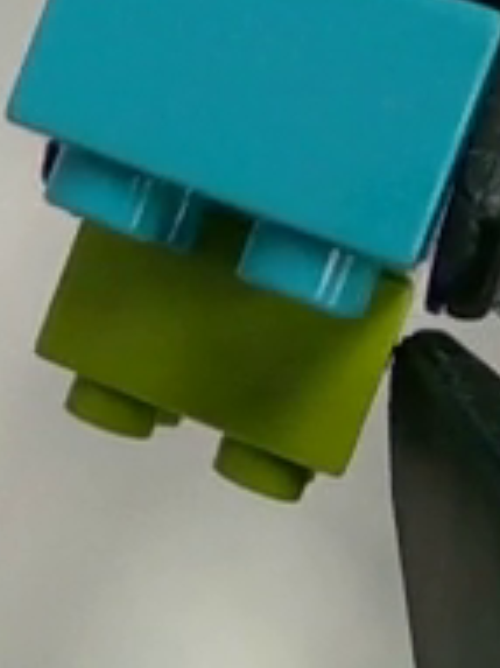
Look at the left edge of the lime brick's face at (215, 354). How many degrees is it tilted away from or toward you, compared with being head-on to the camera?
14 degrees away

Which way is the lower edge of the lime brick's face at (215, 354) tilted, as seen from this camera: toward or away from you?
away

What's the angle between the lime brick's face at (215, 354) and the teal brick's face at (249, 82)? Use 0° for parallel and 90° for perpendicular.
20 degrees

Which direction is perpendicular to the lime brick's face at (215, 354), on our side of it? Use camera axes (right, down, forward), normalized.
(-0.20, 0.33, -0.92)

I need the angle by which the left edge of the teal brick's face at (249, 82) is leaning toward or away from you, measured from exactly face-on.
8 degrees away

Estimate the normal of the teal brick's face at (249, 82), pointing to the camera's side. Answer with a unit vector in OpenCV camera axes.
(-0.14, -0.01, -0.99)

